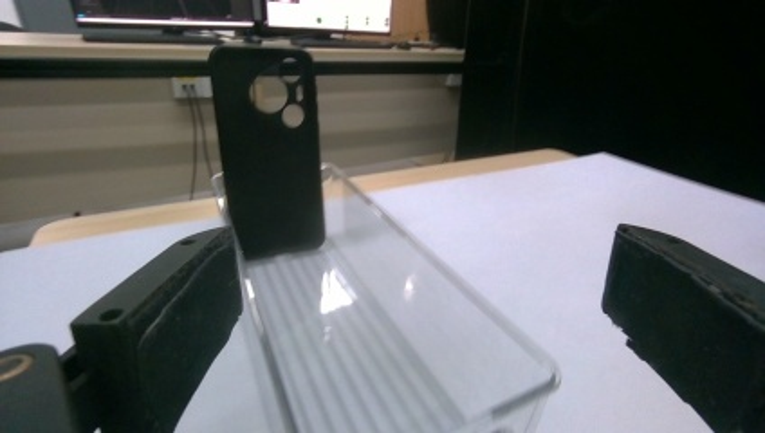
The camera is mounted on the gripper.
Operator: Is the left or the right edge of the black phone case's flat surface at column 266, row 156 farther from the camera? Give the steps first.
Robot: Normal (right, down, forward): [0.41, 0.31, -0.86]
Result: The right edge.
